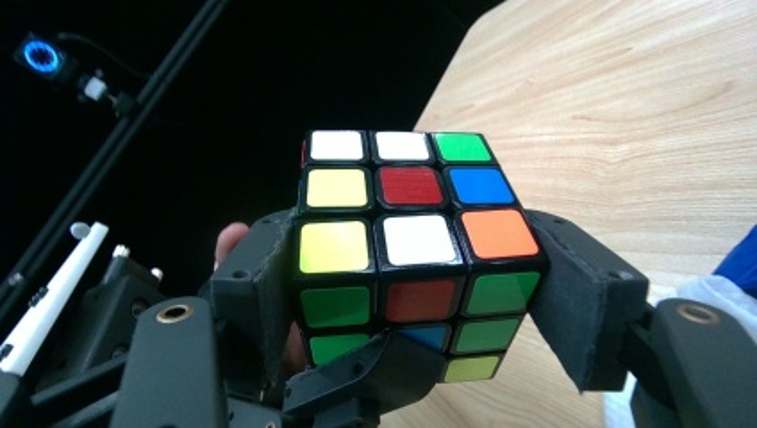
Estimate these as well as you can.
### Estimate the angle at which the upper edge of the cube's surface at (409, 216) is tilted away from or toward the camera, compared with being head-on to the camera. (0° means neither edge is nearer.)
away from the camera by 44 degrees

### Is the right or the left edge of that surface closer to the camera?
the left edge

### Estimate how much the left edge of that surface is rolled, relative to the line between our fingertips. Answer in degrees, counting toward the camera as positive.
4

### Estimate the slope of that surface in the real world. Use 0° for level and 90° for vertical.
55 degrees

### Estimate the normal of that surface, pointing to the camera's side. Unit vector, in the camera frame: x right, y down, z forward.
(0.07, -0.69, -0.72)

